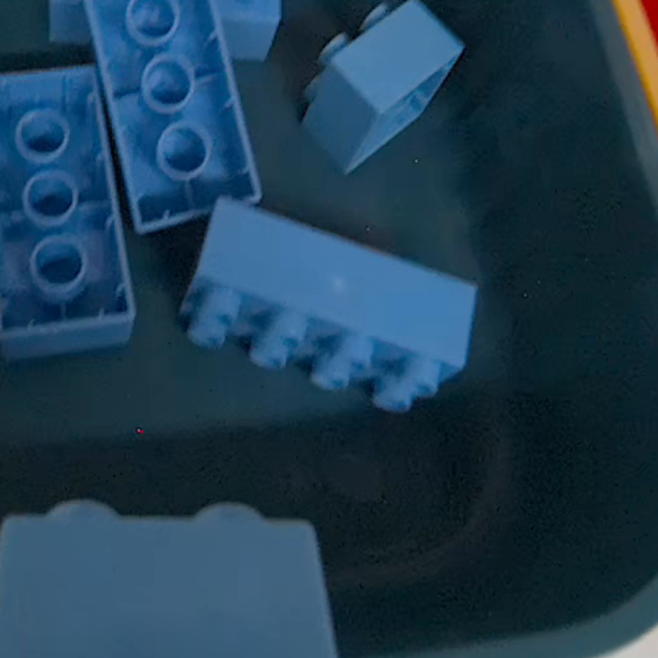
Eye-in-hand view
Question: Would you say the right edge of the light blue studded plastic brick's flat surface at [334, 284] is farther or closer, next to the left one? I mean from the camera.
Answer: farther

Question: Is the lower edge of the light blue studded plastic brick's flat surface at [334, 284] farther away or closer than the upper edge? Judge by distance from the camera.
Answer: closer

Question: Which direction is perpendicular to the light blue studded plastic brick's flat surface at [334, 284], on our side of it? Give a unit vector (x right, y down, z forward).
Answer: [0.28, -0.28, -0.92]

